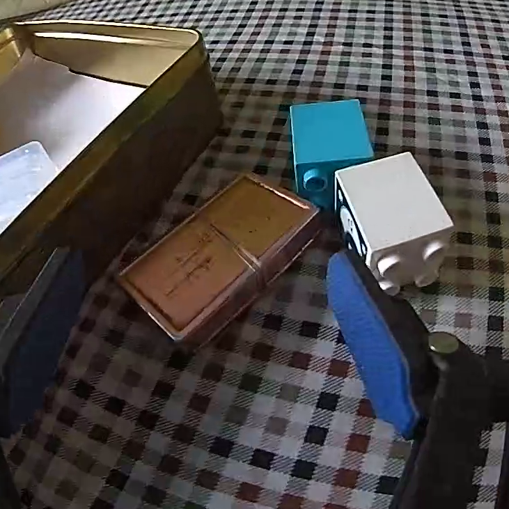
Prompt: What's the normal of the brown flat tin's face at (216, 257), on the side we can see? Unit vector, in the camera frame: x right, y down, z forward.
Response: [-0.15, -0.57, -0.81]

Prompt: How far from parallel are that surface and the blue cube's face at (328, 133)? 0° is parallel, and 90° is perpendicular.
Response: 2 deg

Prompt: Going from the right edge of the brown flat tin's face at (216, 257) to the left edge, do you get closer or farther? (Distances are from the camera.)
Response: farther

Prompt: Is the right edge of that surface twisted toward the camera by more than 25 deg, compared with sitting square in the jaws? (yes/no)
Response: no

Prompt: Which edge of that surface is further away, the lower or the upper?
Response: upper

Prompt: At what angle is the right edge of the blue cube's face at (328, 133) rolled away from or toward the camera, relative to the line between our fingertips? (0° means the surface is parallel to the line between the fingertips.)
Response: 14 deg toward

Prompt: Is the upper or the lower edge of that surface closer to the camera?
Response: lower

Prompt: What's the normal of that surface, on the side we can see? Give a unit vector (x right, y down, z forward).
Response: [-0.16, -0.54, -0.82]

